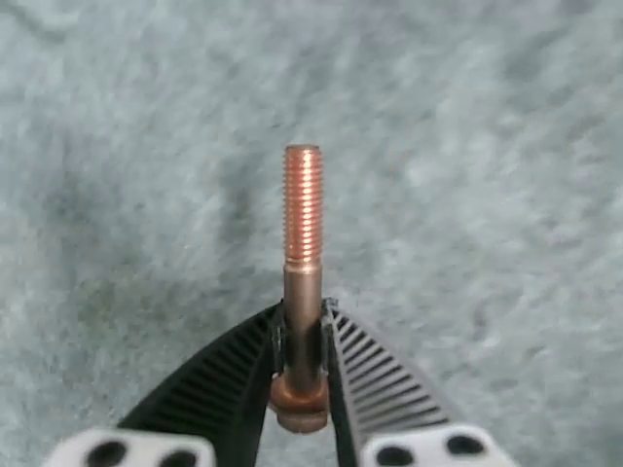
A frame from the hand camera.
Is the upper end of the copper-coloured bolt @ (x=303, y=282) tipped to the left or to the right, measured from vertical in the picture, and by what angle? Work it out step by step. Ends: upper (x=305, y=145); lower (x=300, y=431)
Result: Right by 1 deg
